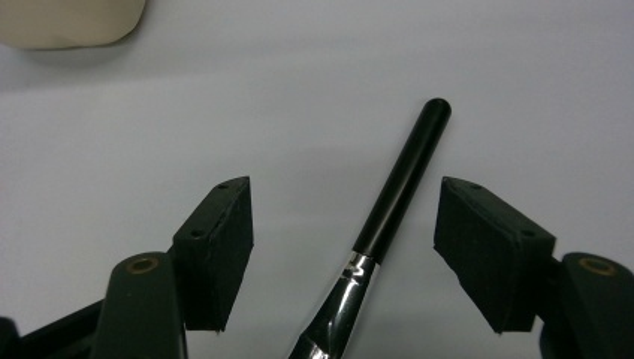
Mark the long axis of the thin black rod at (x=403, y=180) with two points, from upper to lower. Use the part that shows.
(x=443, y=100) and (x=365, y=256)

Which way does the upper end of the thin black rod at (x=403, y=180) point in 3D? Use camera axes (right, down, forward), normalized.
(0.48, -0.84, 0.24)

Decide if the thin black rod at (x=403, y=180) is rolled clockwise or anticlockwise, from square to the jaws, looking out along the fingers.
clockwise

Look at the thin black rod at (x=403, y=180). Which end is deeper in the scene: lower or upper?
upper

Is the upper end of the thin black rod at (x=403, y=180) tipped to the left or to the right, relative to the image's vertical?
right

